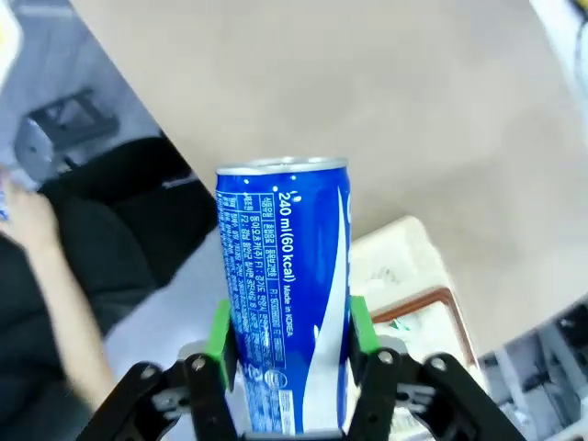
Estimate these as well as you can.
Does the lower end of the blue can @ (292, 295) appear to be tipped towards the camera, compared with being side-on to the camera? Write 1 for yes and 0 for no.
0
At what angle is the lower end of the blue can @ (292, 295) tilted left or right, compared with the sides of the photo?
right by 4°
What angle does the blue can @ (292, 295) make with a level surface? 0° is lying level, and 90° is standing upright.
12°
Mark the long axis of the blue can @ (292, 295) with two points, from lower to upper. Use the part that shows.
(303, 433) and (282, 157)
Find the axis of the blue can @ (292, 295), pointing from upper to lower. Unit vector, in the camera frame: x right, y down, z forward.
(0.07, 0.98, 0.18)
